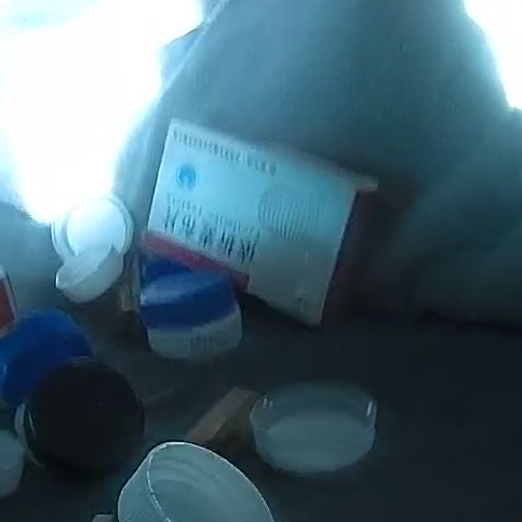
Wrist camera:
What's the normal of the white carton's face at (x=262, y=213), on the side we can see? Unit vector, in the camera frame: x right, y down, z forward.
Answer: [-0.55, 0.03, -0.84]
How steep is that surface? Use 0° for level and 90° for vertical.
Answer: 66°
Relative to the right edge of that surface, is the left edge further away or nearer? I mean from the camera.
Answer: further away
